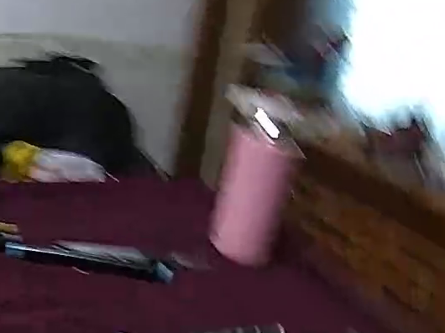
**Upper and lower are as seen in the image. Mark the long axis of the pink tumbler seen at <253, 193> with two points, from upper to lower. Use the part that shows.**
<268, 123> and <237, 262>

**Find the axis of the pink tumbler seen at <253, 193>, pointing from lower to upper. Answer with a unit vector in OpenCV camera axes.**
[0.20, -0.96, -0.20]

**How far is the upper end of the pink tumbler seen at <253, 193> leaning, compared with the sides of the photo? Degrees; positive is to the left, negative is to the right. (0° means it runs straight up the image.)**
-13

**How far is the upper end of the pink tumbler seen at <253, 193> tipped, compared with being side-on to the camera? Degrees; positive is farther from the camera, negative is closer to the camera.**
-14

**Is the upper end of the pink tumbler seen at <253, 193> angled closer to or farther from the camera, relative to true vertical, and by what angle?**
0 degrees

